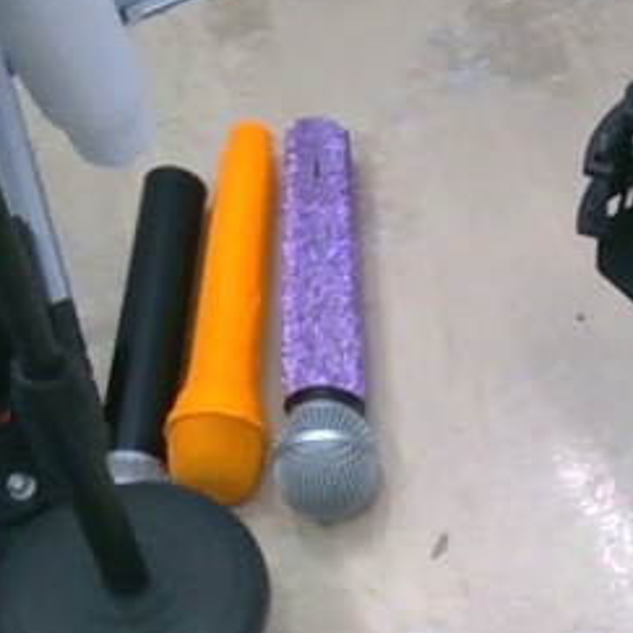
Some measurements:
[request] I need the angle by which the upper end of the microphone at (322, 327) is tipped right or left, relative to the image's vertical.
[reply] Left by 1 degree.
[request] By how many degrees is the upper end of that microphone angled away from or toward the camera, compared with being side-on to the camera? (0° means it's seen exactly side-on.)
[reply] Away by 41 degrees.
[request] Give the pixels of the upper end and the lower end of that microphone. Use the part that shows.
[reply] (319, 118) and (326, 522)
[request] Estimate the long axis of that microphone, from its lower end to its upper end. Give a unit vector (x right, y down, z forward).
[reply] (0.01, -0.76, 0.65)
